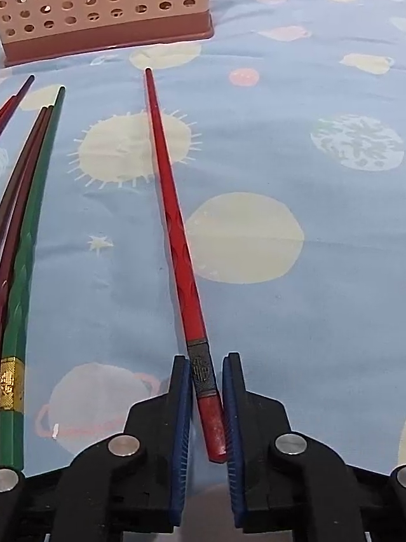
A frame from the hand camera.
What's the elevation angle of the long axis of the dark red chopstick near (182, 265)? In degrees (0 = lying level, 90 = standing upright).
1 deg
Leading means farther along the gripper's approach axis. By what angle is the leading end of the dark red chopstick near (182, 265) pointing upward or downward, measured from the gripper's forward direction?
39 deg upward
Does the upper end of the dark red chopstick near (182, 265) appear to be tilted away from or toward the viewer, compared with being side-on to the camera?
away from the viewer
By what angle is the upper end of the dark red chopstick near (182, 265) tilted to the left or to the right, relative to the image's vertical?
11 deg to the left
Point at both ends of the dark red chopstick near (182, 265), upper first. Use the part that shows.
(147, 68) and (222, 462)
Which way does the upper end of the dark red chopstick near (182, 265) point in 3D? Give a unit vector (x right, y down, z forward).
[-0.18, -0.80, 0.58]
